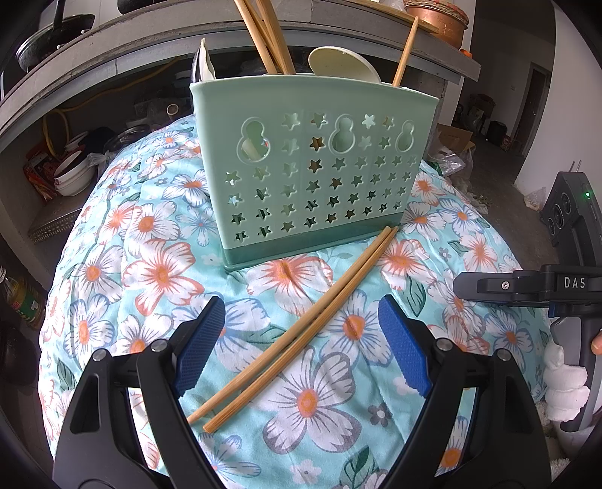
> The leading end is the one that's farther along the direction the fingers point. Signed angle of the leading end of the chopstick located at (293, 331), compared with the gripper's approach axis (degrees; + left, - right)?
-46
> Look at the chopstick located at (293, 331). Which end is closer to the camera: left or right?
left
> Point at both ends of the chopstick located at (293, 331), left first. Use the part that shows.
(188, 422) and (390, 227)
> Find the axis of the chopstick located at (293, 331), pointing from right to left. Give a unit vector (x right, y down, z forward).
(-0.67, 0.53, -0.53)
